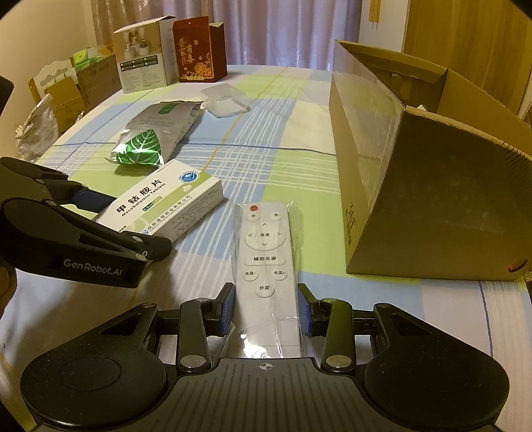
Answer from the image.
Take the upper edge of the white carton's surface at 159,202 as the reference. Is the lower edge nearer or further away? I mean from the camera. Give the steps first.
Normal (right, down, forward): (0.02, -0.68, -0.73)
Result: nearer

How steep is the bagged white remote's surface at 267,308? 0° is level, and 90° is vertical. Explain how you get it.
Normal (right, down, forward): (-0.06, -0.72, -0.69)
Up: (-0.01, -0.68, -0.73)
Result: 4 degrees

